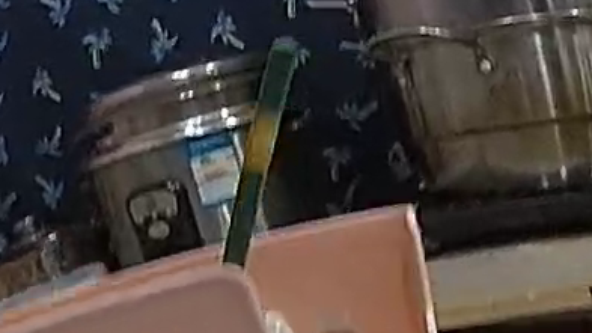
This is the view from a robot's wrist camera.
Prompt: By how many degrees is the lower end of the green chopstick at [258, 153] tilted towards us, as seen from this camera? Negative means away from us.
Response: -18

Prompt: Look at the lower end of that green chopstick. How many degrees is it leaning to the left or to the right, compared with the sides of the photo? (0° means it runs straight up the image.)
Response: to the left by 13°

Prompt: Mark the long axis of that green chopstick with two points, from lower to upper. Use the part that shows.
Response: [234, 265] and [285, 42]

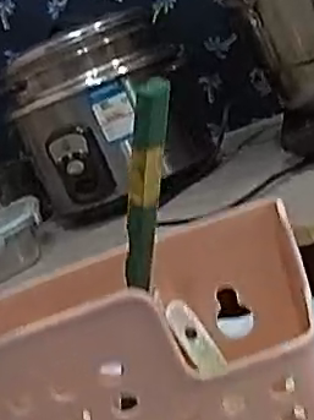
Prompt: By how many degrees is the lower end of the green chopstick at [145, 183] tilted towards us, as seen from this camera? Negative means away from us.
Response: -27

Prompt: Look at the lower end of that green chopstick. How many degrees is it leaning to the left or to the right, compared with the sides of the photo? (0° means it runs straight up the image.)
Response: to the left by 4°

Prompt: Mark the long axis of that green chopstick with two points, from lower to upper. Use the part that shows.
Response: [137, 290] and [154, 77]

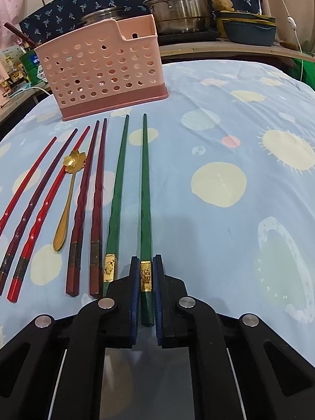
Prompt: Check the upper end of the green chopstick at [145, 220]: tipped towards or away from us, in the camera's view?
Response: away from us

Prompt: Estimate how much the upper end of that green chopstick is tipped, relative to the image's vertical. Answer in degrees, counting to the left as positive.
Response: 1

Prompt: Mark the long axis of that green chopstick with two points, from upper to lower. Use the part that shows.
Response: [144, 113] and [147, 326]

